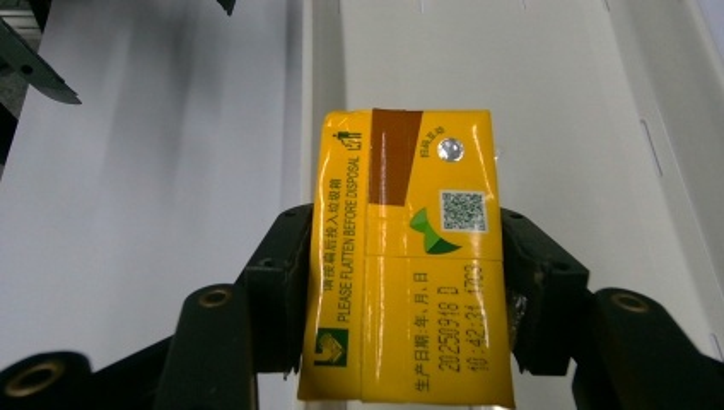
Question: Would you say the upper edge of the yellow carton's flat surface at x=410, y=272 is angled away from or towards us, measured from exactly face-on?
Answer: away

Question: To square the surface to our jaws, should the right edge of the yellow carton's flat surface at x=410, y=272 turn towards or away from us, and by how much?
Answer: turn it 3 degrees away from us

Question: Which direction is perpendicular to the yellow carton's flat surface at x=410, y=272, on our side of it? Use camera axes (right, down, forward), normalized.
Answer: x=-0.03, y=-0.35, z=-0.94

